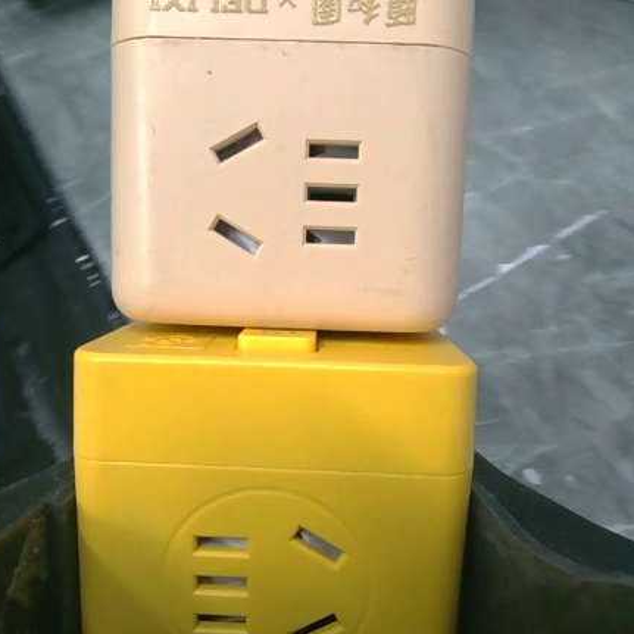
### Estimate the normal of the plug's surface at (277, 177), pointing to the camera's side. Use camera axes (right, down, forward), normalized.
[0.00, 0.06, -1.00]

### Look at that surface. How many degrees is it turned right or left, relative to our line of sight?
3° left

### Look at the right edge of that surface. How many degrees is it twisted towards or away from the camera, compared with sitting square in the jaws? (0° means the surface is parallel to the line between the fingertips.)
0°

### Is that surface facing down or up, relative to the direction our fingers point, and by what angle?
43° up

